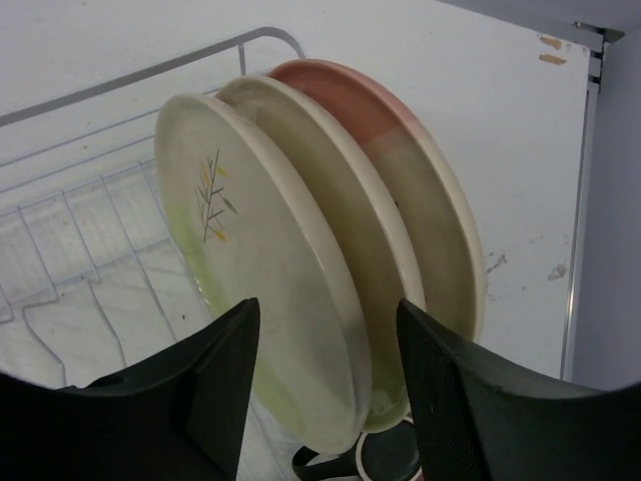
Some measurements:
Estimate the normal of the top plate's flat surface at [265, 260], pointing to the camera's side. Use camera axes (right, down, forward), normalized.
(-0.79, 0.37, -0.49)
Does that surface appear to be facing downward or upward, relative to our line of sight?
Down.
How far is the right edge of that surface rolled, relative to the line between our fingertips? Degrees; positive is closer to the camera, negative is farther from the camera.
51
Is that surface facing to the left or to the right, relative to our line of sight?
Left.
